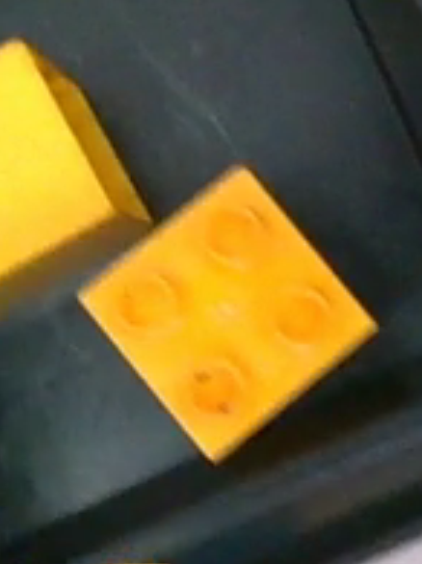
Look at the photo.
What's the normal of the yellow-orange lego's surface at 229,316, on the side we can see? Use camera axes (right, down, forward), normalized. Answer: (-0.12, -0.11, -0.99)
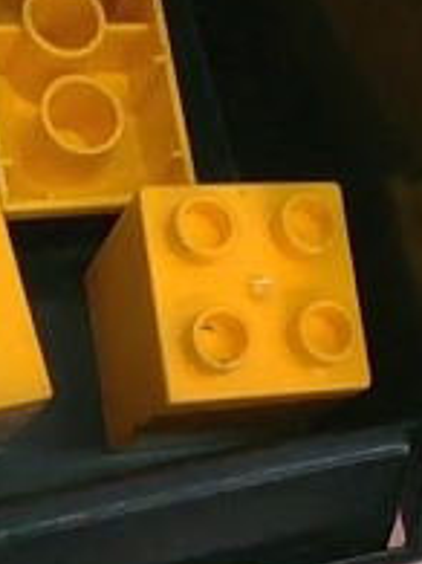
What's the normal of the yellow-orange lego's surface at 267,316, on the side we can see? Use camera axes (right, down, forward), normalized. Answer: (0.28, -0.32, -0.91)
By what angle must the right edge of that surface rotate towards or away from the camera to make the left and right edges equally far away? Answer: Turn it 20° towards the camera.
